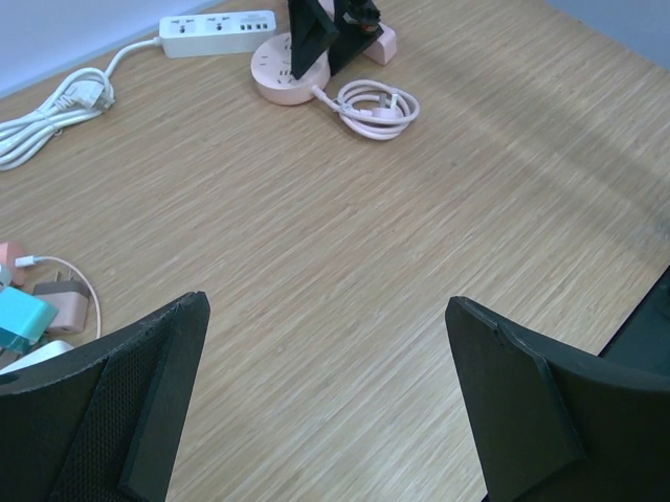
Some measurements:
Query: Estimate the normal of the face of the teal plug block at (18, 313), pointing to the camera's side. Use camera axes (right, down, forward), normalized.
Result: (0.10, -0.47, -0.88)
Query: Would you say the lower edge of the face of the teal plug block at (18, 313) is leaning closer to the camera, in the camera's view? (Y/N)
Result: Y
